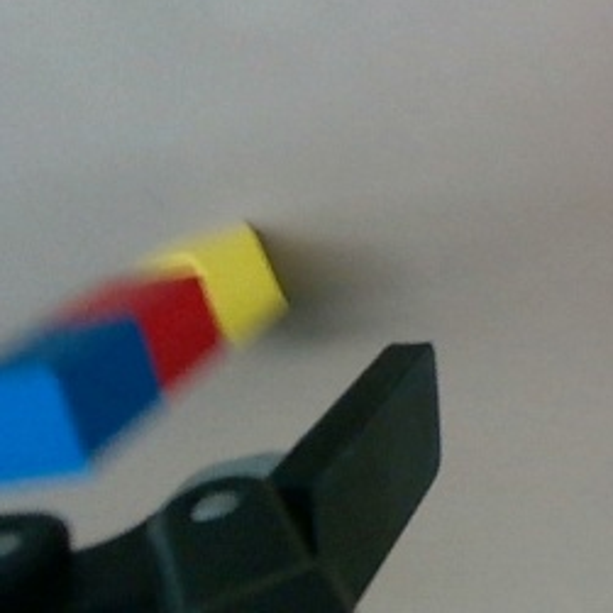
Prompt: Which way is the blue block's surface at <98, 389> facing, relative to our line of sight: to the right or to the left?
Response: to the right

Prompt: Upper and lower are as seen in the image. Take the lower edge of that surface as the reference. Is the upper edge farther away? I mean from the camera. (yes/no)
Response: yes

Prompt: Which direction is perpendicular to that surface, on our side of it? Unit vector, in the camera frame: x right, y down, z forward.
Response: (0.73, -0.19, -0.65)

